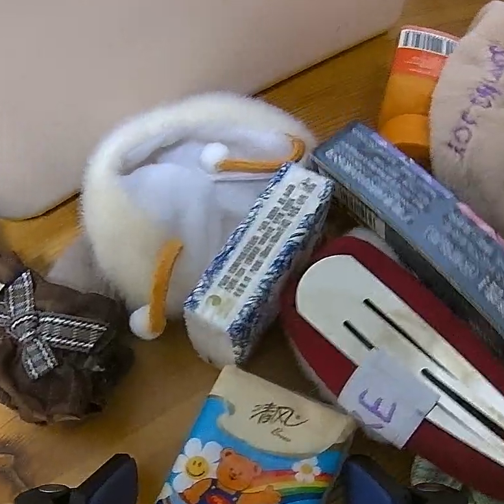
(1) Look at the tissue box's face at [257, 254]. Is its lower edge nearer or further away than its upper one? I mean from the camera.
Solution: nearer
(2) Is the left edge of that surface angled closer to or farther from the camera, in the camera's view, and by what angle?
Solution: farther by 1°
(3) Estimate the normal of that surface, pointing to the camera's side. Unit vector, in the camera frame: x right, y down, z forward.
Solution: x=-0.03, y=-0.50, z=-0.86
